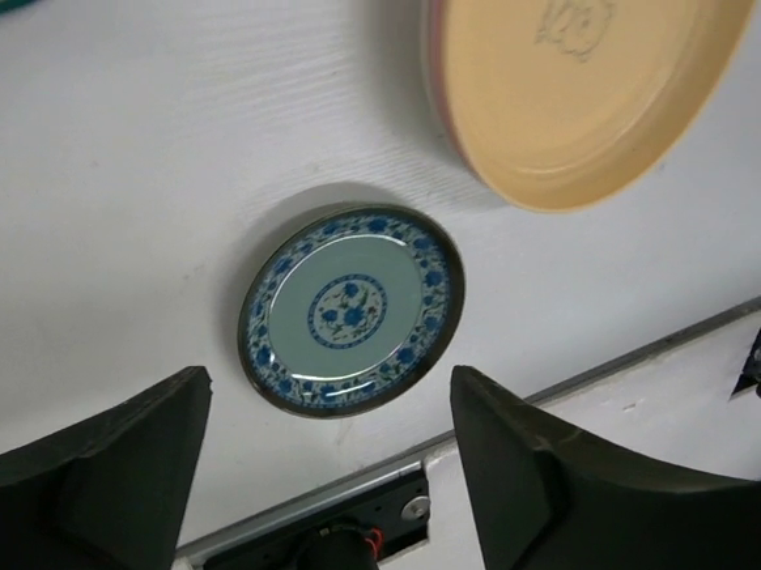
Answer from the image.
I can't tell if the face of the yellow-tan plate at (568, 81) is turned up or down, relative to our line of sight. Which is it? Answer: Down.
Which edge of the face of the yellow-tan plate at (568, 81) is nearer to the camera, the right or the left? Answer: Left.
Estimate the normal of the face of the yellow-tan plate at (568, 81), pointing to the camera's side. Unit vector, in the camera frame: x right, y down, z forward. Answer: (0.45, 0.43, -0.78)
